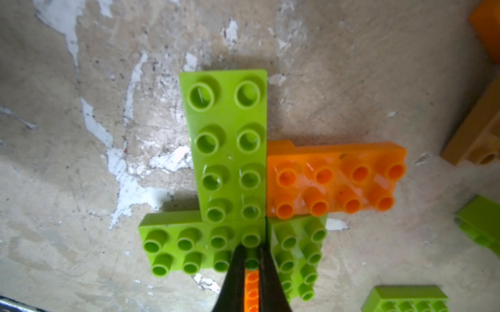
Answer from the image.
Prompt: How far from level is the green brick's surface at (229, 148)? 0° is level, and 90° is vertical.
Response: 1 deg

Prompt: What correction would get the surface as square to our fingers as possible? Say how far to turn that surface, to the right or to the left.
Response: Turn it 5 deg to the left

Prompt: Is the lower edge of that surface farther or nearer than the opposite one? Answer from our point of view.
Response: Farther

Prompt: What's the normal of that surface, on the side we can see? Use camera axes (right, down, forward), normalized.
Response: (0.09, 0.39, -0.92)

